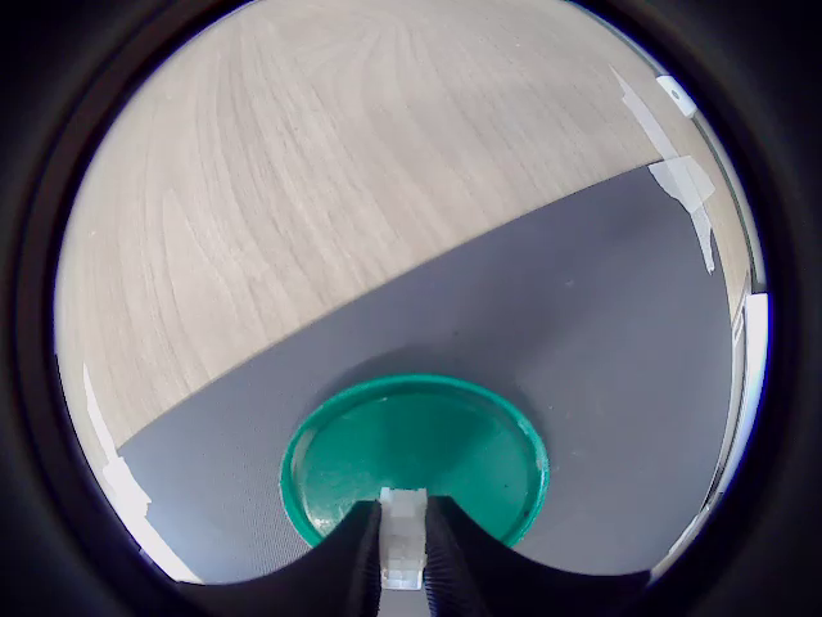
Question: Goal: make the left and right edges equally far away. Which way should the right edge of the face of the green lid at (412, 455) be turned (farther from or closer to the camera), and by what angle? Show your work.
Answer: Normal (right, down, forward): [0.05, 0.00, -1.00]
Result: Turn it 3 deg closer to the camera.

